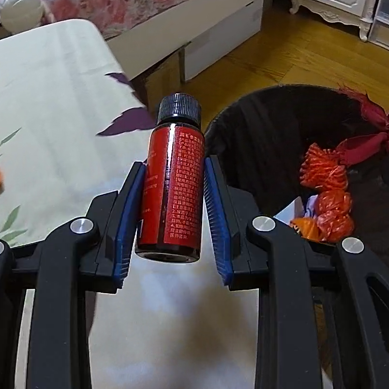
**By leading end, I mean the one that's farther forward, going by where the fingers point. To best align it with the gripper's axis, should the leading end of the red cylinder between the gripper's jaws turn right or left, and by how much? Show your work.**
Ends: upper (183, 94); lower (165, 261)
Axis, lower to upper (right, down, forward): [0.06, -0.92, 0.39]
Fingers: [-0.08, -0.56, 0.82]
Result: turn it 7 deg left

